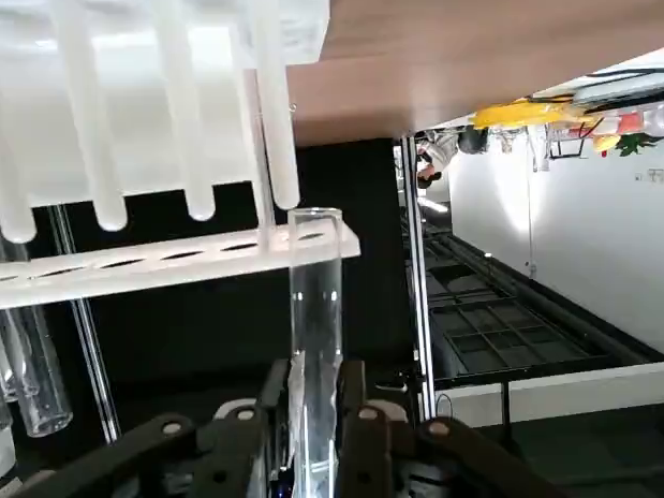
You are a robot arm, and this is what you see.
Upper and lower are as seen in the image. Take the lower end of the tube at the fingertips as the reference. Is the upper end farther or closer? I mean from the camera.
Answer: Closer.
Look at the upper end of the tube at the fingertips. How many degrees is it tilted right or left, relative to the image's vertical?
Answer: Right by 1°.
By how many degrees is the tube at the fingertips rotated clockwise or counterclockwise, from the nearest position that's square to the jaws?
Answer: Clockwise by 2°.
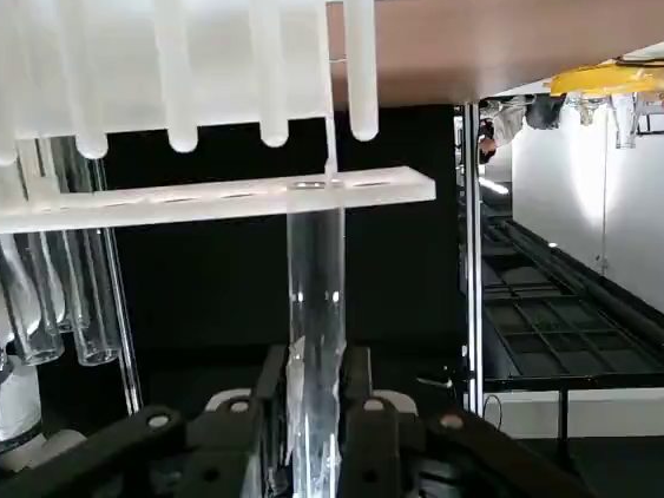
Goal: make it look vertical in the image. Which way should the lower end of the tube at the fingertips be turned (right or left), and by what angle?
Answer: Turn it right by 1°.
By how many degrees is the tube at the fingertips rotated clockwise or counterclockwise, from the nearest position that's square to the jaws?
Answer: Clockwise by 1°.
